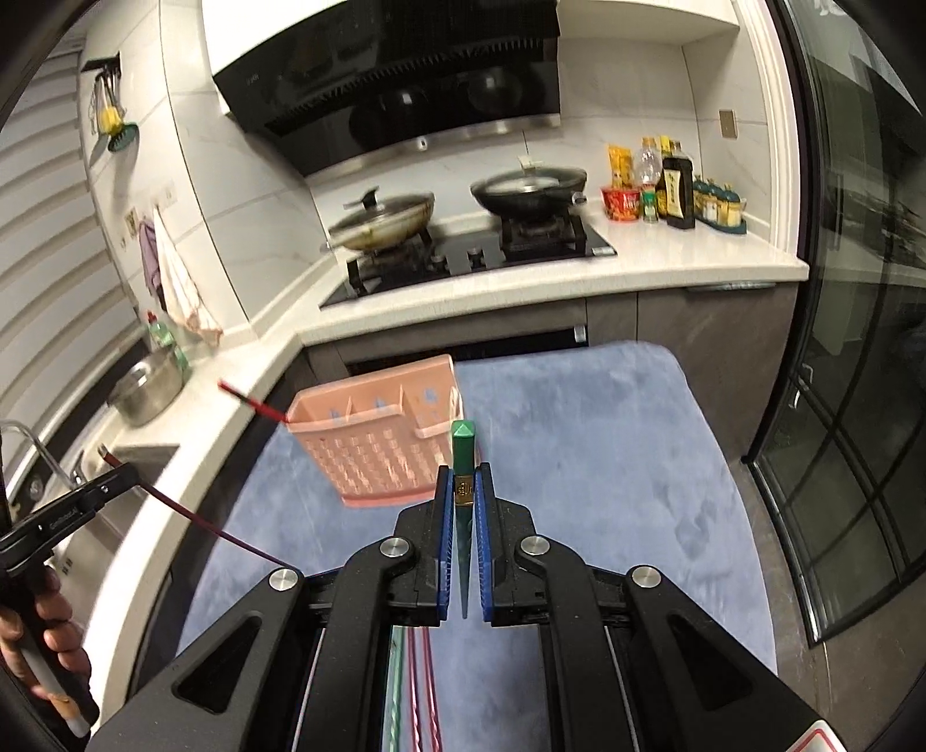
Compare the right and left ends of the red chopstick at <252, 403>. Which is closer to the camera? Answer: the left end
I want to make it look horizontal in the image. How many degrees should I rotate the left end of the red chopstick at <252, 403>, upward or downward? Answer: turn it downward by 29°
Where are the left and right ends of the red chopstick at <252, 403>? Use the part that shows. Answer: <217, 383> and <288, 422>
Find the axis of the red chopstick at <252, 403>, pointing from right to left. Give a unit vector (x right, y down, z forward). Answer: (-0.50, -0.48, -0.72)
